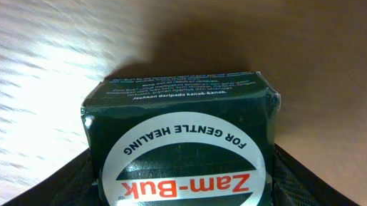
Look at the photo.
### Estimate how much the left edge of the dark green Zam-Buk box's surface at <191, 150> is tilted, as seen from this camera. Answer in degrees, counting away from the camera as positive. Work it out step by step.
Normal (right, down, forward): x=0.04, y=0.34, z=-0.94
Result: -5

